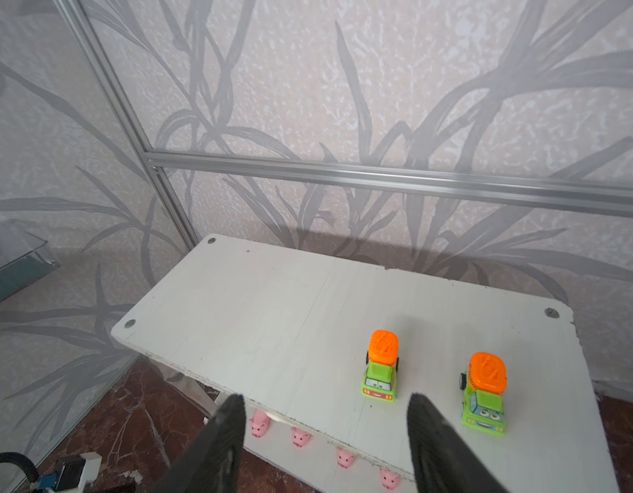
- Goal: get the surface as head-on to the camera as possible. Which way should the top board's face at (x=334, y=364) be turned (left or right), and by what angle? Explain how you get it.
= Normal (right, down, forward): (-0.15, -0.77, -0.62)
Result: Turn it right by 7 deg.
